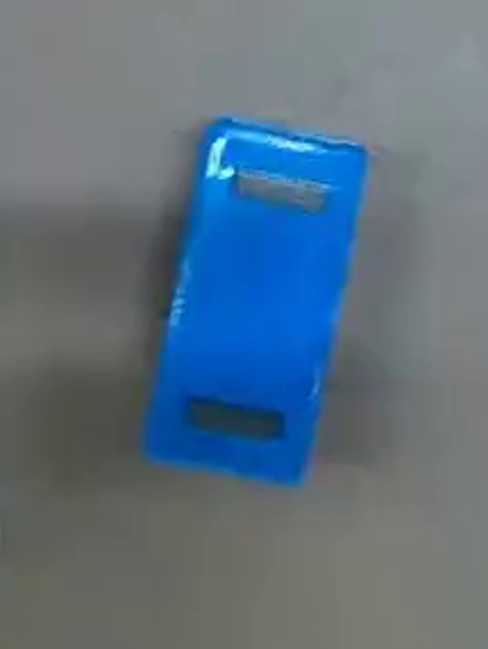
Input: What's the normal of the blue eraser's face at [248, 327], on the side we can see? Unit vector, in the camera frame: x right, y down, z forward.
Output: [-0.02, 0.24, -0.97]
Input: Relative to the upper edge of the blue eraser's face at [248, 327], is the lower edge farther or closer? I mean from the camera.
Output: Farther
